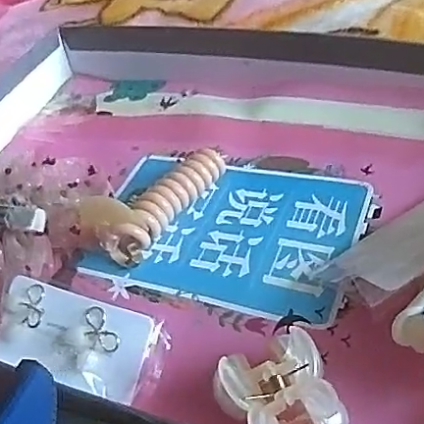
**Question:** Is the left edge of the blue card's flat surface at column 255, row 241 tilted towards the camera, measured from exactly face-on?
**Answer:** no

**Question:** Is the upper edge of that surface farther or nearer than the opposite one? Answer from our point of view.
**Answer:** farther

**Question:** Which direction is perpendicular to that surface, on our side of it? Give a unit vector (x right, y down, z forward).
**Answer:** (-0.16, -0.74, -0.66)

